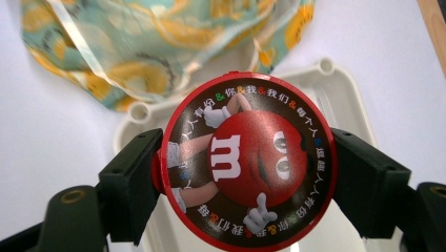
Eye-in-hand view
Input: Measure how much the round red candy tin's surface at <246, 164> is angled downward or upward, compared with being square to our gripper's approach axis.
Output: up by 21°
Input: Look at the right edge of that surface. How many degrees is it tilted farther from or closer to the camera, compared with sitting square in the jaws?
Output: farther by 3°
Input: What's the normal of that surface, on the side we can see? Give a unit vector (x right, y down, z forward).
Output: [0.05, -0.05, -1.00]
